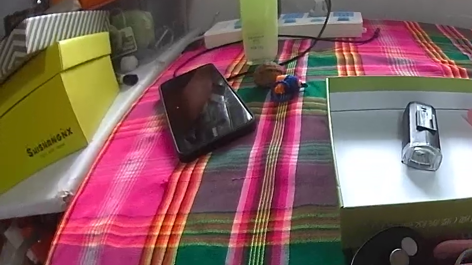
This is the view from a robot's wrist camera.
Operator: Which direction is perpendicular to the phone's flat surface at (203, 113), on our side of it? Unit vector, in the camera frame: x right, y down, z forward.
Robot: [-0.22, -0.78, -0.59]
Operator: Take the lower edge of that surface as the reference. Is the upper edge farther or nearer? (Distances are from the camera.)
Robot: farther
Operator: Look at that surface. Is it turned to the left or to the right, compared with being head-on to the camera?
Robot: to the left
